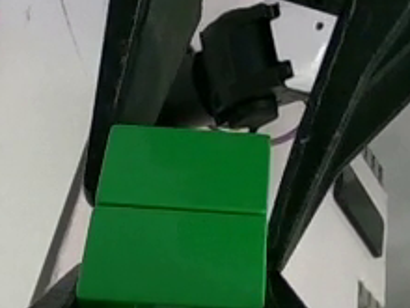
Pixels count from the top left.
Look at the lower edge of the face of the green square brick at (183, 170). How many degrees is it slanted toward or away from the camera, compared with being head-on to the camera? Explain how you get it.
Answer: Normal (right, down, forward): (0.01, -0.63, -0.78)
Result: Toward by 37°
